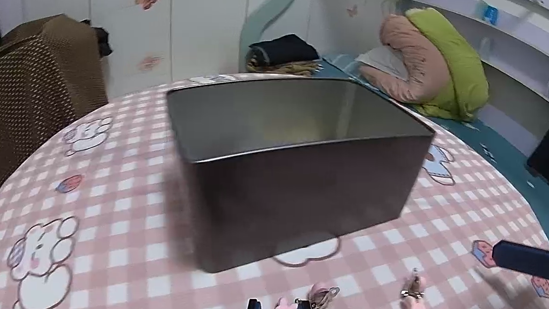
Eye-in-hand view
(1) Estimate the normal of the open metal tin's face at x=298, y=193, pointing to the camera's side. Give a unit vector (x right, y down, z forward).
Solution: (0.39, 0.50, -0.77)
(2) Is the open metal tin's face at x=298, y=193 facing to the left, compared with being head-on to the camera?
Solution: No
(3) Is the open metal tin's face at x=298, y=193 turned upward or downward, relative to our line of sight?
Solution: Downward
